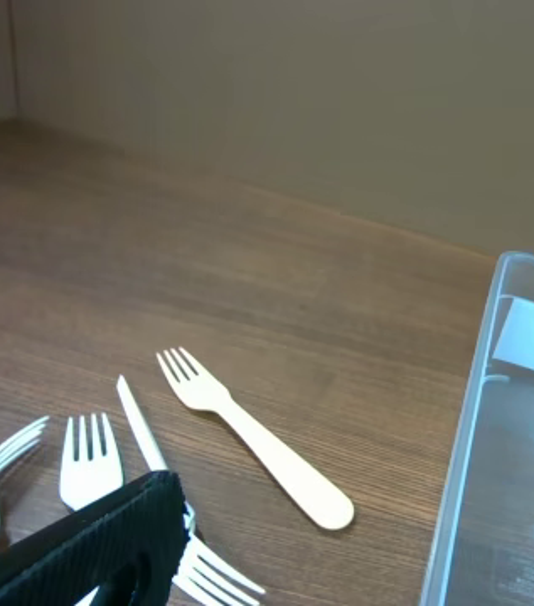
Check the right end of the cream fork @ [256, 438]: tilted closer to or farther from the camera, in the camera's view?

Closer to the camera

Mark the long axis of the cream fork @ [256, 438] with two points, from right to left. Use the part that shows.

[348, 523] and [161, 350]

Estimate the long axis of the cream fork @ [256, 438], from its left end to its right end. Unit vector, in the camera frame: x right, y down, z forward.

[0.60, 0.47, -0.65]

